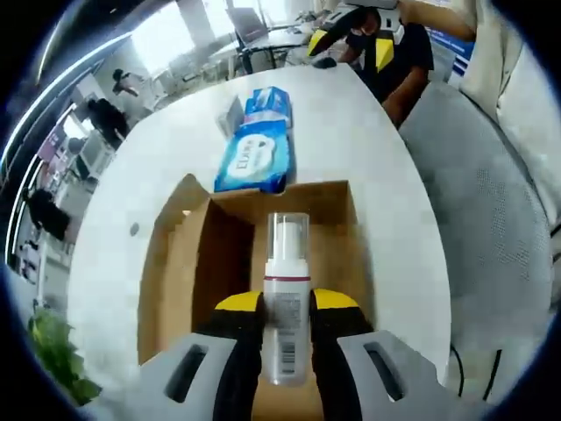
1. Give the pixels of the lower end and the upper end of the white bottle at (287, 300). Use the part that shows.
(285, 385) and (288, 213)
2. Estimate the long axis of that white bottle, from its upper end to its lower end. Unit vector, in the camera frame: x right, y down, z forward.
[-0.03, 0.92, -0.40]
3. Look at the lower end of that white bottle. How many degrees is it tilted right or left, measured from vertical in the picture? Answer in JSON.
{"direction": "left", "degrees": 1}
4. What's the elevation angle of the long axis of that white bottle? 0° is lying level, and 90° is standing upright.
5°.
